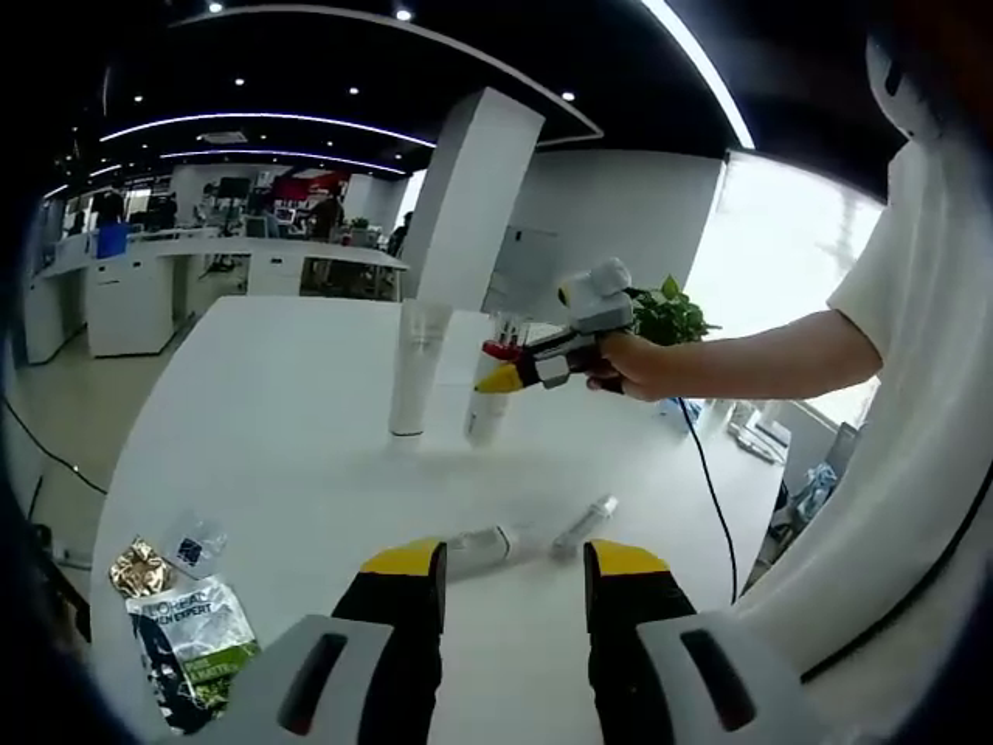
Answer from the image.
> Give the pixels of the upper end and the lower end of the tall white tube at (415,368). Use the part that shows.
(432,301) and (401,437)
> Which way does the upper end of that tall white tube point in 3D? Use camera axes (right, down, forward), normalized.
(0.30, -0.89, -0.34)
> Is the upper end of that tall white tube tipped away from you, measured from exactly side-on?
No
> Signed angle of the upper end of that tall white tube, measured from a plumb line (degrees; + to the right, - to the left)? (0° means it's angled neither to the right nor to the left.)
2
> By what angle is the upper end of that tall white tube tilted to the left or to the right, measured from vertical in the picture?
13° right
